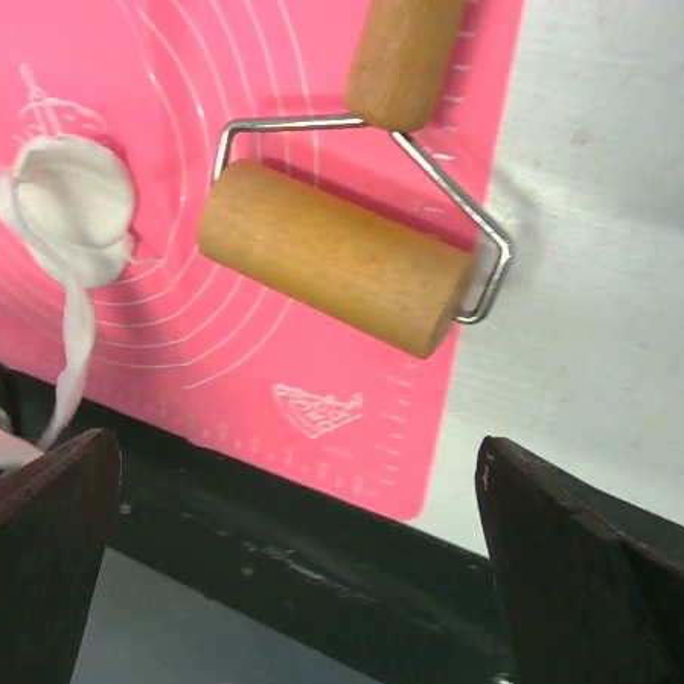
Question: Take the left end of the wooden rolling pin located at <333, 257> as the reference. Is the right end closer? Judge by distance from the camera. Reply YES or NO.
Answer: YES

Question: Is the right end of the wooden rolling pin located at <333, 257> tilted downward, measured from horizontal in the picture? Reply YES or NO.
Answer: YES

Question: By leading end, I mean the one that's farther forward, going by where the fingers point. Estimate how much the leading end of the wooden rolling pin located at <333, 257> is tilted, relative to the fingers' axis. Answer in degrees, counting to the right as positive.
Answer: -60

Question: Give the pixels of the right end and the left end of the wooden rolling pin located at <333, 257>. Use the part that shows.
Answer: <455, 316> and <208, 197>

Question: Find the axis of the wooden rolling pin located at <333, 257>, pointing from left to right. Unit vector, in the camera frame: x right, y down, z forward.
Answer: (0.87, 0.45, -0.21)

